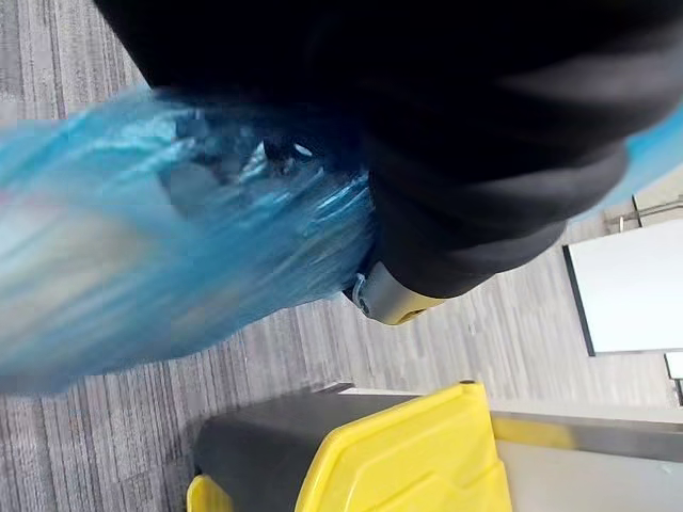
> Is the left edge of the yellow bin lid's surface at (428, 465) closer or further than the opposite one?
Closer.
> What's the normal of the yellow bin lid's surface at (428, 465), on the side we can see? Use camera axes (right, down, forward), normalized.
[0.62, -0.27, -0.74]
